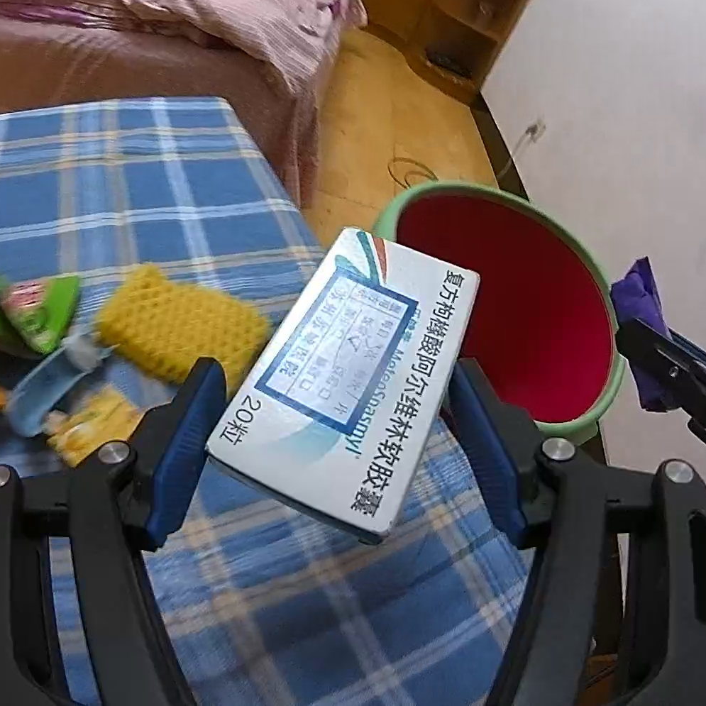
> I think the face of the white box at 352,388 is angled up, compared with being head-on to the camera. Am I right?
Yes.
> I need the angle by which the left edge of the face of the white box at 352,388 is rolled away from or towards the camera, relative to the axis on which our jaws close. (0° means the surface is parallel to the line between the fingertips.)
3 degrees towards.
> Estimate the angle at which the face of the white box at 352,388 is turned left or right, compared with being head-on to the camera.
5 degrees right.
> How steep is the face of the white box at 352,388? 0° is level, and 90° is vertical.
15 degrees.
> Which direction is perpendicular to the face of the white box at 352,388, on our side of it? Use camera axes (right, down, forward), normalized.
[0.09, -0.52, -0.85]
